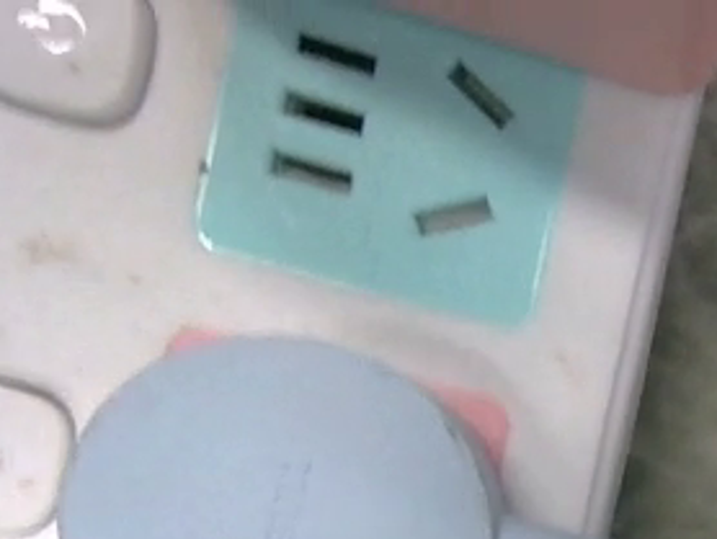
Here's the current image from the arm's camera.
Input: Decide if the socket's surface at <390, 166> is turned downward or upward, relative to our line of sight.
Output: up
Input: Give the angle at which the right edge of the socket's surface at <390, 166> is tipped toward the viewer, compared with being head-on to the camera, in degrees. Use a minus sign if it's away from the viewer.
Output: 9
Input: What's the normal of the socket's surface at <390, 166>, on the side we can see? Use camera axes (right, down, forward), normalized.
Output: x=-0.18, y=-0.18, z=-0.97
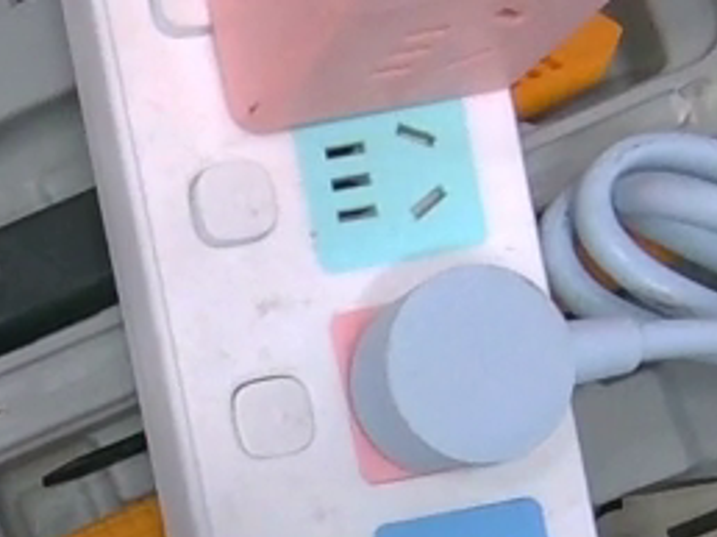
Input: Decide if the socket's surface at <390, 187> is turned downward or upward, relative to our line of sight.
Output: up
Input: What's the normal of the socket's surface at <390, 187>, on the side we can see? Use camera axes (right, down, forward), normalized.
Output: x=0.35, y=-0.31, z=-0.88
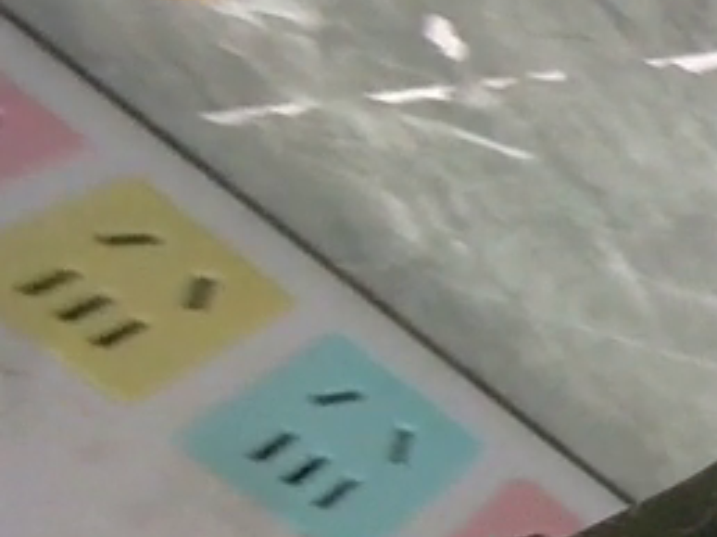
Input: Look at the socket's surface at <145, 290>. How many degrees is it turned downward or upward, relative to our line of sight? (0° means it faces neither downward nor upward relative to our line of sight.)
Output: 35° up
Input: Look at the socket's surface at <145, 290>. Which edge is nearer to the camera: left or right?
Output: left
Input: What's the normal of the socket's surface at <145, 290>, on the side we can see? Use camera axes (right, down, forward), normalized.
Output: x=0.30, y=-0.58, z=-0.76
